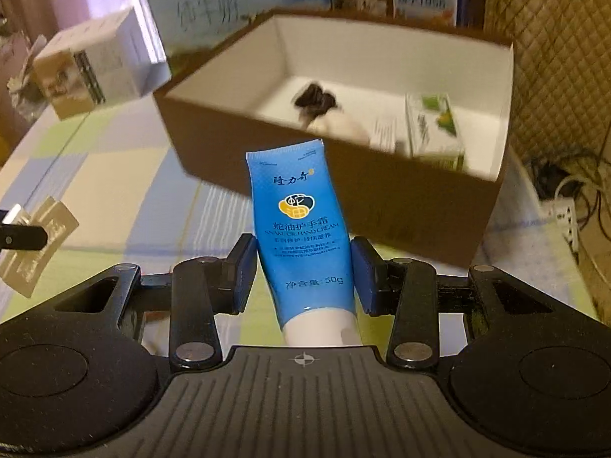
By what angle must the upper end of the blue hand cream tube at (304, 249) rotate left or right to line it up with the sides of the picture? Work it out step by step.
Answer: Ends: upper (285, 145); lower (323, 352)
Result: turn it 10 degrees right
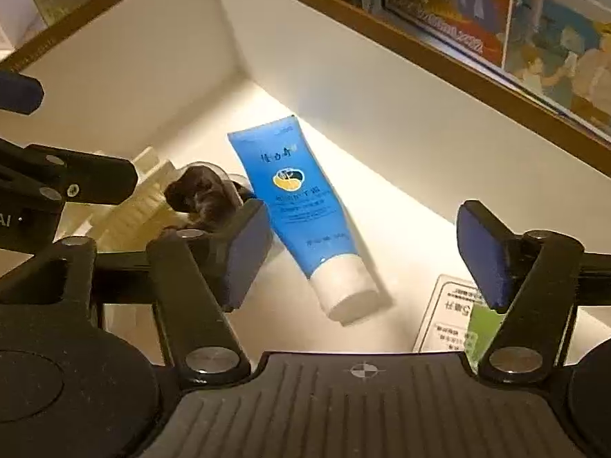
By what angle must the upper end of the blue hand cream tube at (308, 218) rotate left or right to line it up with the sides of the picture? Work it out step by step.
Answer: Ends: upper (256, 119); lower (364, 315)
Result: turn it 29 degrees right
